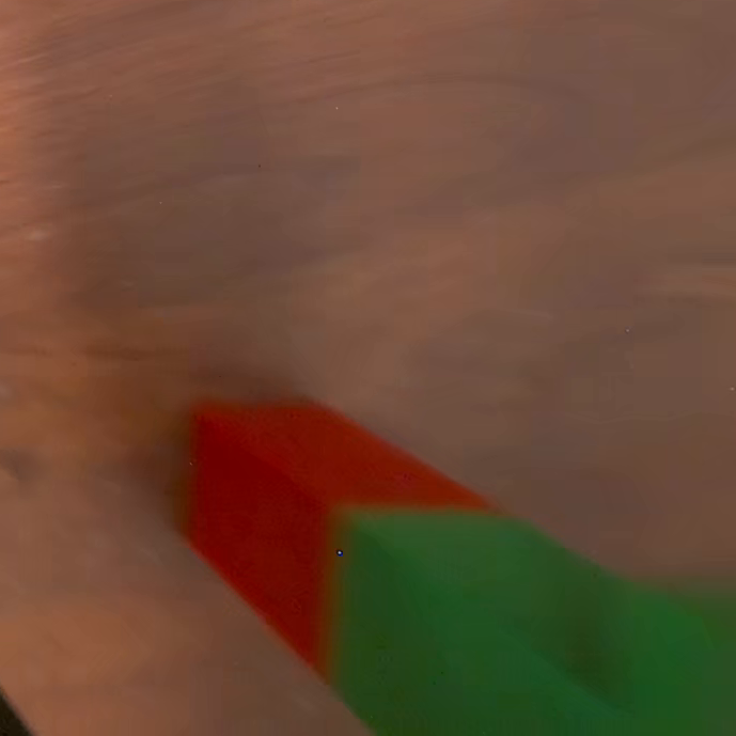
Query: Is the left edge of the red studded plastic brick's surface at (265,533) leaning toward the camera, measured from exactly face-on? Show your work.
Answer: Normal (right, down, forward): x=-0.82, y=0.01, z=-0.58
Result: No.
